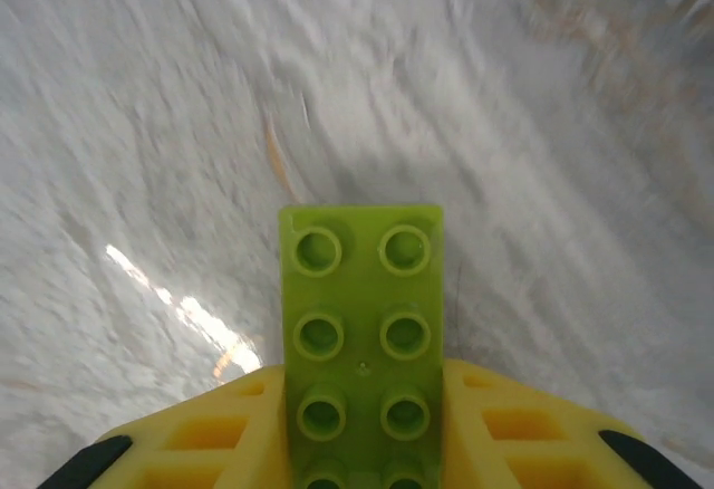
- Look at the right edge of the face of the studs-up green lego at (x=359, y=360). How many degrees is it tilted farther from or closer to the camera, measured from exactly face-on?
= 0°
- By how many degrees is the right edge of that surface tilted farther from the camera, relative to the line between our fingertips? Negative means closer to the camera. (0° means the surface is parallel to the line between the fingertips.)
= 0
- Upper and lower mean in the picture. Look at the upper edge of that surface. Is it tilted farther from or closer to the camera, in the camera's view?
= Closer to the camera
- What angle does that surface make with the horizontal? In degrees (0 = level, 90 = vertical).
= 1°
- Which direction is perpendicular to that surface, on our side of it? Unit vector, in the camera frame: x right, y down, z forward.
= [-0.01, 0.13, -0.99]
